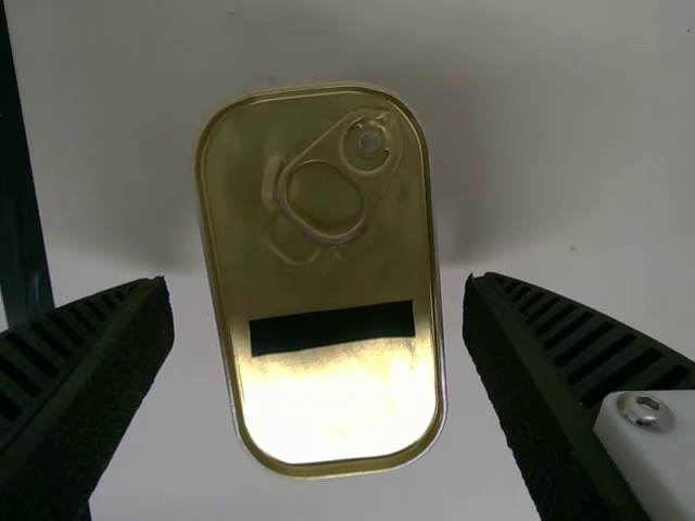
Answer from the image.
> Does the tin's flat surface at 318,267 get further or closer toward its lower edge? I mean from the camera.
further
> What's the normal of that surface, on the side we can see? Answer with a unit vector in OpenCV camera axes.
[0.00, 0.21, -0.98]
